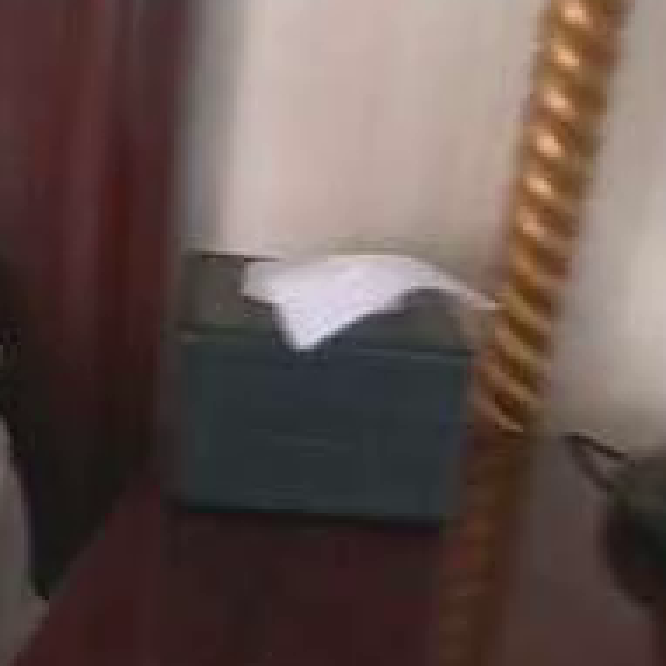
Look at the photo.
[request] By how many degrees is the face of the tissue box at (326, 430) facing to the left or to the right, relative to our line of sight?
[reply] 2° right
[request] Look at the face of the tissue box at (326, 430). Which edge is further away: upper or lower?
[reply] lower
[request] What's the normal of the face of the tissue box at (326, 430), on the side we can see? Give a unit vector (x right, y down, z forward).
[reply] x=0.04, y=0.31, z=-0.95
